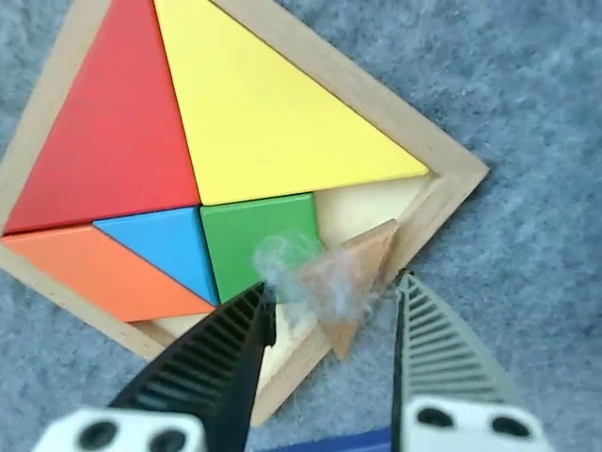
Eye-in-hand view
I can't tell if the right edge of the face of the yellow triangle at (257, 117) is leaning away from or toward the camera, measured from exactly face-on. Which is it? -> Toward.
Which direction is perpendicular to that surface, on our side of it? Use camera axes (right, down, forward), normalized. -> (-0.09, 0.29, -0.95)
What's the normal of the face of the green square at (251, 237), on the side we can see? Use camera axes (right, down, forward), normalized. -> (-0.09, 0.31, -0.95)
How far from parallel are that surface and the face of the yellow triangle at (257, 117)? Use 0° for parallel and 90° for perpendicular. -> 1°.
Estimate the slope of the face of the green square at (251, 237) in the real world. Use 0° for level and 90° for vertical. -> 1°.
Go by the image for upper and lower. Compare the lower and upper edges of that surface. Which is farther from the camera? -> Lower.
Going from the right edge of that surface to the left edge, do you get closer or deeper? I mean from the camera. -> Deeper.
